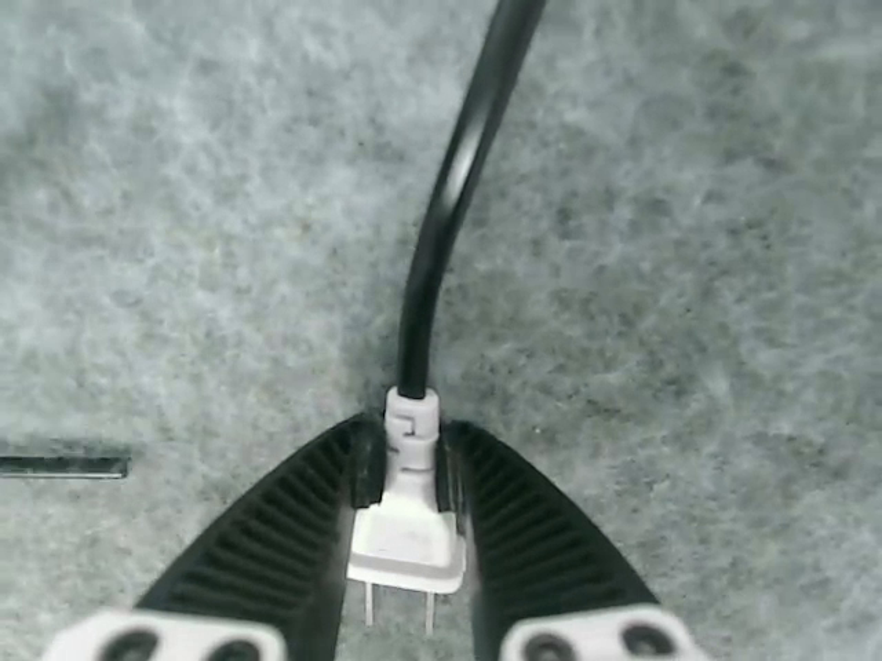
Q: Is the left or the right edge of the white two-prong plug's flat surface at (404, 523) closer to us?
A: Right.
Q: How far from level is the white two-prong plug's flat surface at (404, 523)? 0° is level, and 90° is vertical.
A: 5 degrees.
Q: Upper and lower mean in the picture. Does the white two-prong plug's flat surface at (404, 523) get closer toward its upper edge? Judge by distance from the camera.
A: Yes.
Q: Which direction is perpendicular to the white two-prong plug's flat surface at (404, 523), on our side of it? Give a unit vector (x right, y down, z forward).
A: [-0.12, 0.39, -0.91]
